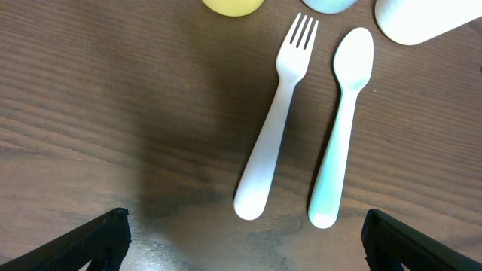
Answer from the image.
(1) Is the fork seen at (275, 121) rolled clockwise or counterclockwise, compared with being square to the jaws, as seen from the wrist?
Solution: CW.
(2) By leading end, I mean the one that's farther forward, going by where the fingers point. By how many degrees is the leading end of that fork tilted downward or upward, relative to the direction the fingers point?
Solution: Up by 51°.
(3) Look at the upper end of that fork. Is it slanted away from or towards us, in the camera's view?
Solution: Away.
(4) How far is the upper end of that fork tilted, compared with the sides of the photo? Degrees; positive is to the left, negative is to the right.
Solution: -17
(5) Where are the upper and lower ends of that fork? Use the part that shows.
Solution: (307, 15) and (245, 219)
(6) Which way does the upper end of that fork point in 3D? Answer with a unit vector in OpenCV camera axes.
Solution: x=0.31, y=-0.93, z=0.21
